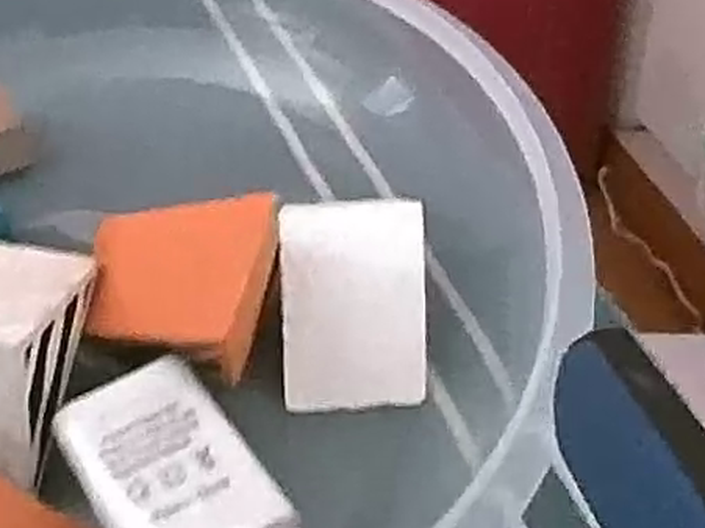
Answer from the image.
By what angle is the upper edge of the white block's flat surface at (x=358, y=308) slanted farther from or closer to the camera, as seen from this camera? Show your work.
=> Normal (right, down, forward): (0.07, 0.09, -0.99)
Result: Closer to the camera by 8 deg.
